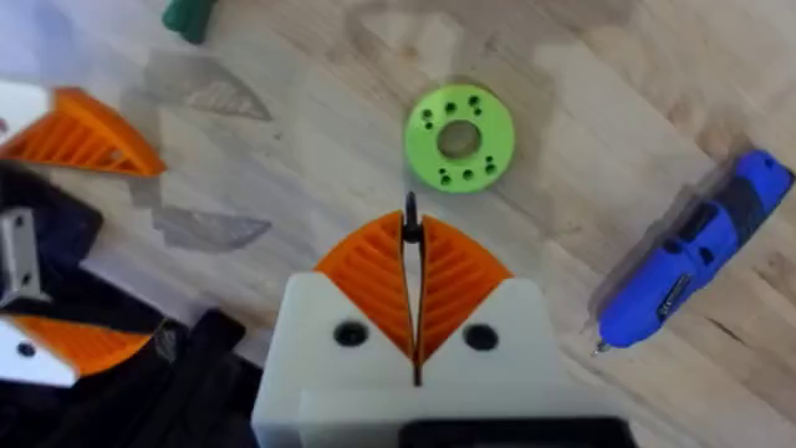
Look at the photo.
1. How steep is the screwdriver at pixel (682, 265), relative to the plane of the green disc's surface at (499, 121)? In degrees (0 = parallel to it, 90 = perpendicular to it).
2 degrees
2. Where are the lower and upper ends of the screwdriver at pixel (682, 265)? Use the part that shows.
(593, 353) and (785, 161)
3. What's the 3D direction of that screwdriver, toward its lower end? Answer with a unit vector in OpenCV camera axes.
x=-0.52, y=0.77, z=0.36
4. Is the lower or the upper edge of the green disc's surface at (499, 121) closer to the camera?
upper
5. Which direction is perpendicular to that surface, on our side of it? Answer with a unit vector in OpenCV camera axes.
x=-0.06, y=0.42, z=-0.90
